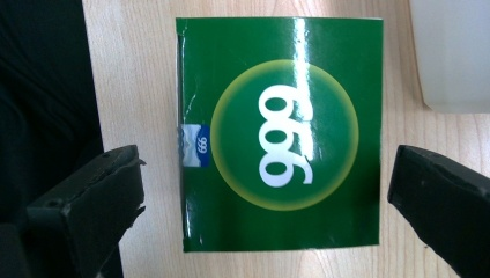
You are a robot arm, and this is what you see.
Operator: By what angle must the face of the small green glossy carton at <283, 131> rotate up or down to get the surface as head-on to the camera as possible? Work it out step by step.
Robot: Normal (right, down, forward): (0.04, 0.07, -1.00)
Result: turn it up by 3°
